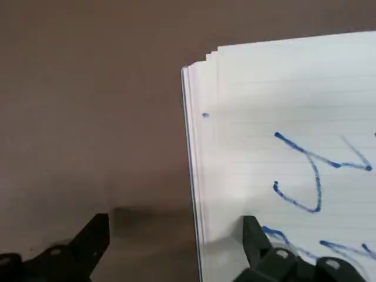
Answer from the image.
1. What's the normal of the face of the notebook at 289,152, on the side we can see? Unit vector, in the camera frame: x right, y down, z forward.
(-0.12, 0.03, -0.99)
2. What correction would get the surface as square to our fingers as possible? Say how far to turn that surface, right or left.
turn it 6 degrees right
